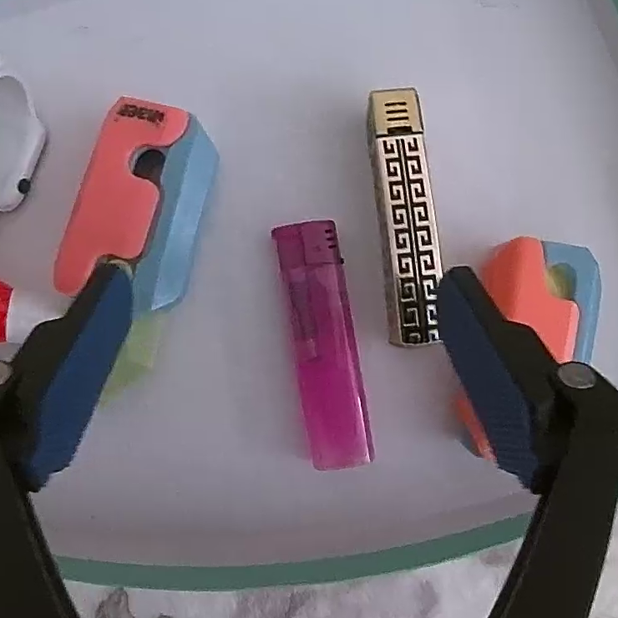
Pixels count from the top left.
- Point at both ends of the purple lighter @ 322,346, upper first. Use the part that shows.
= 304,222 and 340,468
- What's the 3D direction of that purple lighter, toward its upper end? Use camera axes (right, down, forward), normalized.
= [-0.15, -0.99, 0.00]
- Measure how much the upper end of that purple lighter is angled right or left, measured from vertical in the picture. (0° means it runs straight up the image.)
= 8 degrees left.
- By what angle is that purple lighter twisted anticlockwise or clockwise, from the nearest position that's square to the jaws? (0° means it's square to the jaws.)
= 10 degrees anticlockwise.
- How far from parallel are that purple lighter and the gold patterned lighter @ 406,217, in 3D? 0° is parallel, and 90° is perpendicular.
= 5 degrees.
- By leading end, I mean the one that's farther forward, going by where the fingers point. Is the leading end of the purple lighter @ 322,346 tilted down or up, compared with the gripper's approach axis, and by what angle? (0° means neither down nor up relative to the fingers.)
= 55 degrees up.
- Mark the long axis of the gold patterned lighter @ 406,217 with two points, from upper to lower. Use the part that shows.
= 390,88 and 417,345
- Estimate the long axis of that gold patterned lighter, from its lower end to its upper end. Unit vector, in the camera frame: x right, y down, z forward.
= [-0.06, -1.00, 0.00]
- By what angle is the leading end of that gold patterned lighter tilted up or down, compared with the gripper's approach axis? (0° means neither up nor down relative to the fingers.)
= 55 degrees up.
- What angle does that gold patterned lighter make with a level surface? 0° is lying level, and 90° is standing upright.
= 1 degree.
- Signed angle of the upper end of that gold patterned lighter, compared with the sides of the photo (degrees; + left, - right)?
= 6
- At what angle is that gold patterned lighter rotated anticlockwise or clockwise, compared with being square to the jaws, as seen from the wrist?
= 3 degrees anticlockwise.
